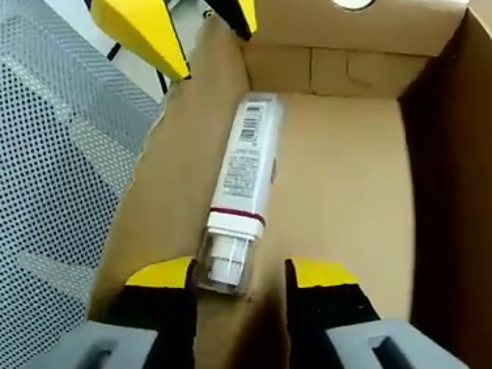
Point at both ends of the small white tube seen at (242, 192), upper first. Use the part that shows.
(263, 92) and (219, 291)

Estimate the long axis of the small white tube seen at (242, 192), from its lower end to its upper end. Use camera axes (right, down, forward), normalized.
(0.20, -0.92, 0.35)

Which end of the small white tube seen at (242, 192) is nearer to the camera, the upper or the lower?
the lower end

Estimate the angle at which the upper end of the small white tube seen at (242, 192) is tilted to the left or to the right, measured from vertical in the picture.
to the right by 13 degrees

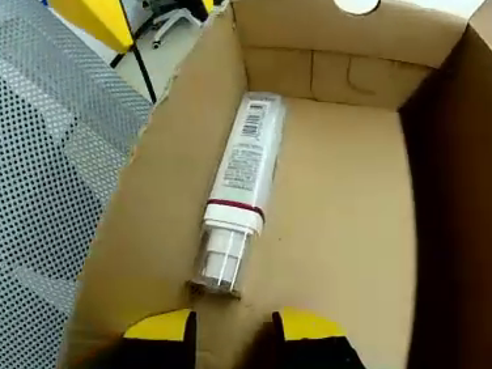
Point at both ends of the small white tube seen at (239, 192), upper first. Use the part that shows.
(266, 92) and (212, 291)

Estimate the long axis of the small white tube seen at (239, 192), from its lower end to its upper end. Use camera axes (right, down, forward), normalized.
(0.23, -0.88, 0.42)

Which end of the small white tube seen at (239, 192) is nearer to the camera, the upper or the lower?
the lower end

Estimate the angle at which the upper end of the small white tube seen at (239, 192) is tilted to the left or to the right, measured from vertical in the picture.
to the right by 15 degrees

